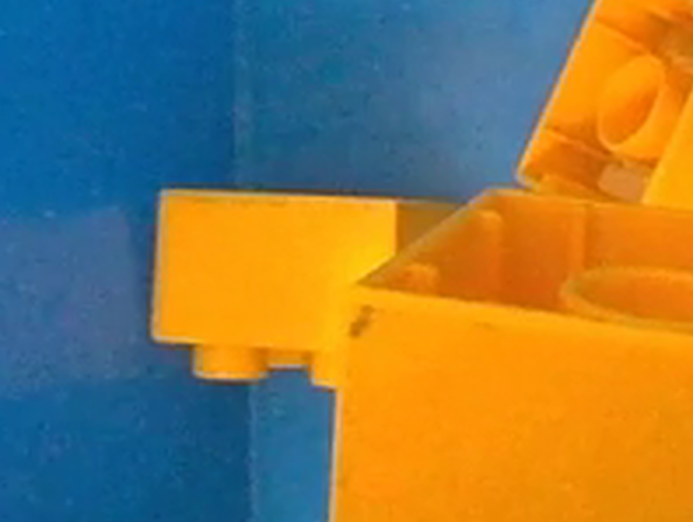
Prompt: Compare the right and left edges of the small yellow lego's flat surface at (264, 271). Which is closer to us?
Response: Right.

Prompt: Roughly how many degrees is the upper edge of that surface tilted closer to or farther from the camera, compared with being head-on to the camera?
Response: Closer by 1°.

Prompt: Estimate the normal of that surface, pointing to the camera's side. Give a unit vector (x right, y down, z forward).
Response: (-0.35, 0.02, -0.94)

